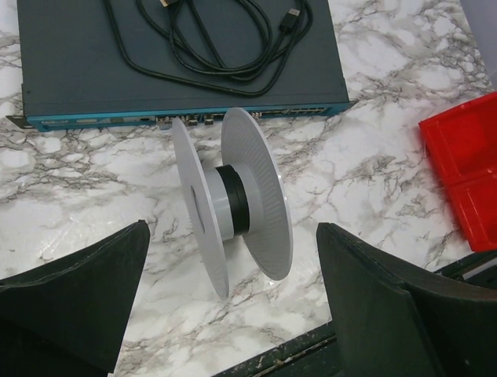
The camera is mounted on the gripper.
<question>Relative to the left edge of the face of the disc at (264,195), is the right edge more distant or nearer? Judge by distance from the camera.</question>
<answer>nearer</answer>
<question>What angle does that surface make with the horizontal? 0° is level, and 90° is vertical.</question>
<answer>89°</answer>
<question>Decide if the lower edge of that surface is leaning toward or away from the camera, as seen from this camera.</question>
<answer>away</answer>
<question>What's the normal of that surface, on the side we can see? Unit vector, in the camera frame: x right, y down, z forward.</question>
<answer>x=-0.93, y=0.23, z=-0.30</answer>
